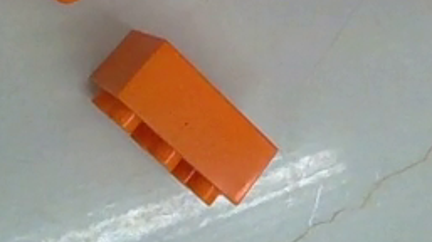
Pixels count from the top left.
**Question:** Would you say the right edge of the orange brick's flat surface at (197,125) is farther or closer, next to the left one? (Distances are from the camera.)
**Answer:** farther

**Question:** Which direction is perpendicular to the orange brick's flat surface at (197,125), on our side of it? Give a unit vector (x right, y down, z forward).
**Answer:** [0.38, 0.21, -0.90]

